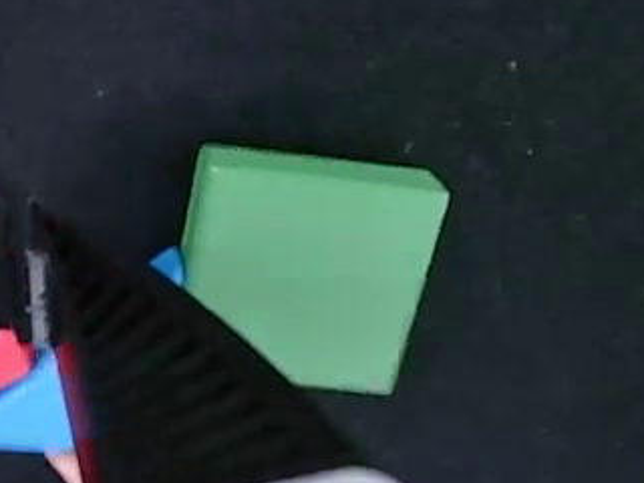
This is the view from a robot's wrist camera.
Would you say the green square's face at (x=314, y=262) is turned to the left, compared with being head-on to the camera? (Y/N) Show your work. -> Normal (right, down, forward): x=0.26, y=0.48, z=-0.84
Result: N
